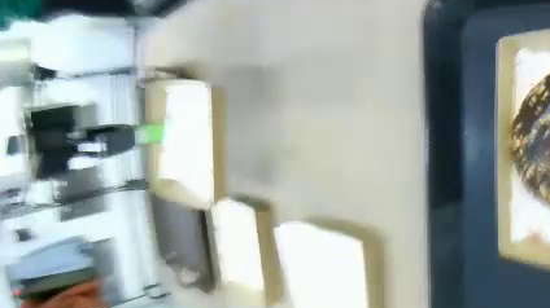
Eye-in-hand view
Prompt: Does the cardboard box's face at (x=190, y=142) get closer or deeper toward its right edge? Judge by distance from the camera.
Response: closer

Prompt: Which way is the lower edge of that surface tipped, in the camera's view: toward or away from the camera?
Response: away from the camera

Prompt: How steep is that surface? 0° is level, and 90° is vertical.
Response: 7°

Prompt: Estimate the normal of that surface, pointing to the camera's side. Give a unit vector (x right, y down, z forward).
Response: (-0.78, 0.12, -0.62)

